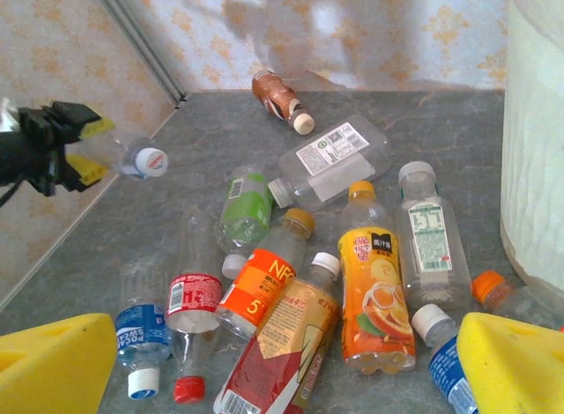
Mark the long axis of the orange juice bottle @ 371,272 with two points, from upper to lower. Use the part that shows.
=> 362,181 and 381,374
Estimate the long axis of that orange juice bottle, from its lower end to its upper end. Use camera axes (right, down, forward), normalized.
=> [0.08, -0.77, 0.63]
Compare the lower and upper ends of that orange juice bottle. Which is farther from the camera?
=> Upper
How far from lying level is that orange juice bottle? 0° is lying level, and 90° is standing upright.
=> 1°
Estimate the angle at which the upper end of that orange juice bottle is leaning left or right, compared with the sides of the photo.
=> 6° left
